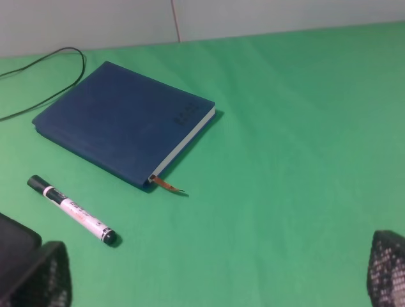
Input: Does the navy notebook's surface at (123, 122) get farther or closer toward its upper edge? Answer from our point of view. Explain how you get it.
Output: Normal (right, down, forward): (-0.13, -0.66, -0.74)
Result: Farther.
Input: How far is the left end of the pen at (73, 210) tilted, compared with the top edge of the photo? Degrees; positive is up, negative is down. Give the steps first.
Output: Ends: left (30, 177); right (115, 241)
Result: 37
